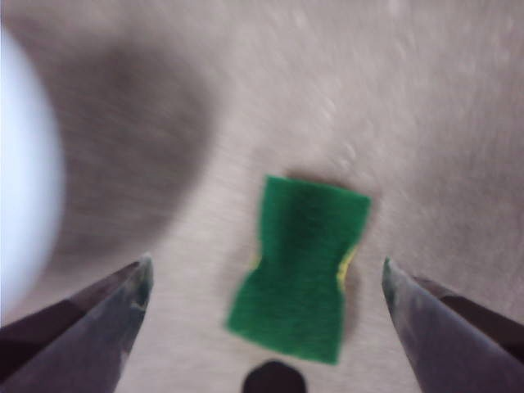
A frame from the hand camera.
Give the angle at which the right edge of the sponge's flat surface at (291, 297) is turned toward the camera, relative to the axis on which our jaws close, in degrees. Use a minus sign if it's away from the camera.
4

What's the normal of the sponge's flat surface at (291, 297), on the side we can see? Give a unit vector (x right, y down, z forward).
x=-0.08, y=-0.29, z=-0.95

